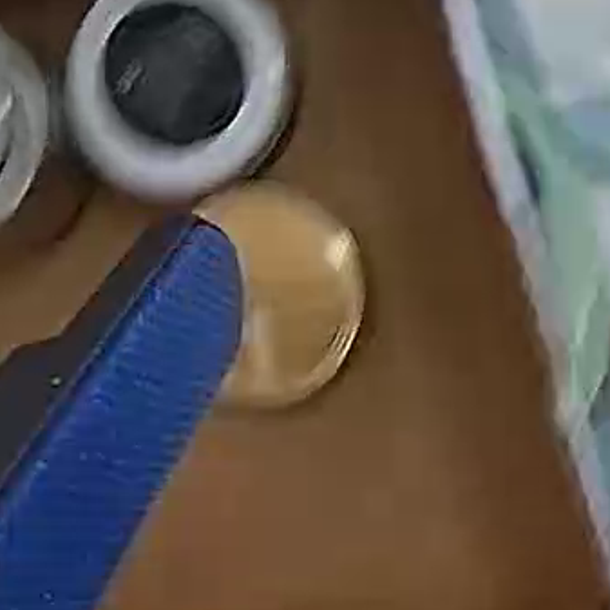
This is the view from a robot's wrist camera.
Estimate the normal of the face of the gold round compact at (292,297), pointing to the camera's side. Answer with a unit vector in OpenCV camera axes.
x=-0.24, y=0.07, z=-0.97

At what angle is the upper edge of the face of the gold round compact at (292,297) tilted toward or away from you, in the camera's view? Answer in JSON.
{"direction": "toward", "degrees": 4}

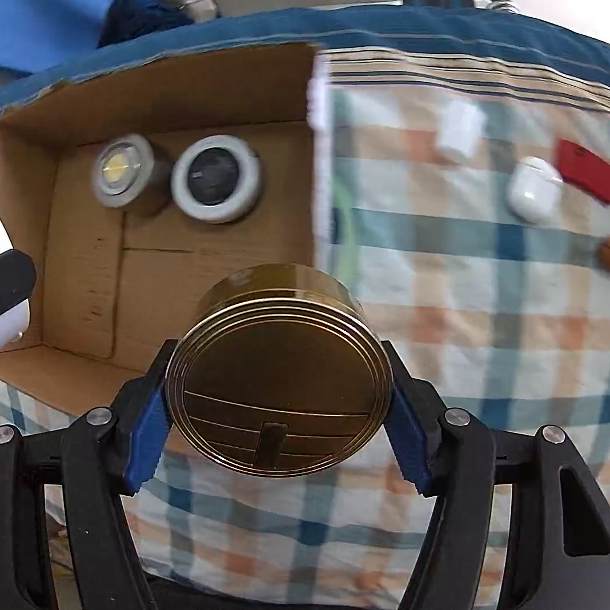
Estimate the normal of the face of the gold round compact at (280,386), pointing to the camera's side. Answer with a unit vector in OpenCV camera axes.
x=0.08, y=0.29, z=-0.95

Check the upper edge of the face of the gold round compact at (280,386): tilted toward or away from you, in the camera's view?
Toward.

